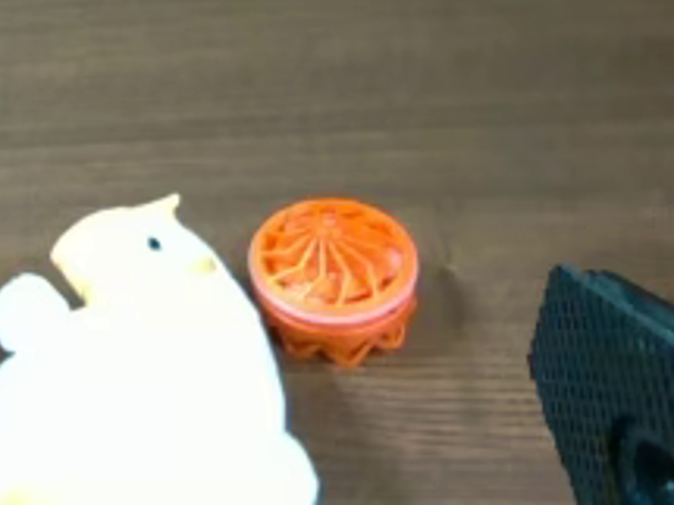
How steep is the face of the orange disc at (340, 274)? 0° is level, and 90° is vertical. 6°
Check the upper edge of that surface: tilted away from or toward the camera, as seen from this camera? Away from the camera
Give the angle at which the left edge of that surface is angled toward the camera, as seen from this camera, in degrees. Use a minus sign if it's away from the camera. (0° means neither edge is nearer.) 0
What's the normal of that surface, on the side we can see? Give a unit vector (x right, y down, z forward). x=-0.01, y=-0.66, z=-0.75
